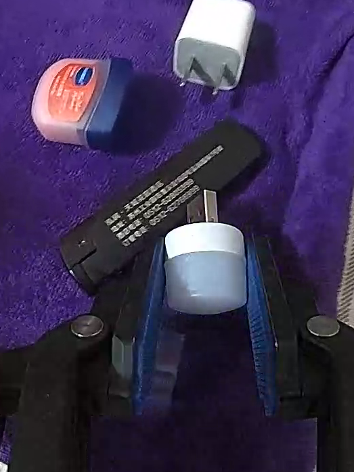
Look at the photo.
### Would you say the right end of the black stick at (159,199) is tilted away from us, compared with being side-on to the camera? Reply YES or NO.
YES

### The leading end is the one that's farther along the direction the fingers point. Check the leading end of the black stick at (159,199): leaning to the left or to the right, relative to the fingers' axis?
to the right

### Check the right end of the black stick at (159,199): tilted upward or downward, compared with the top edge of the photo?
upward

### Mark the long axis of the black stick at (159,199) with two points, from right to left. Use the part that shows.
(250,126) and (68,272)

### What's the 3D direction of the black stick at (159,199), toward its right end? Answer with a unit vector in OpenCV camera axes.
(0.74, -0.64, 0.21)

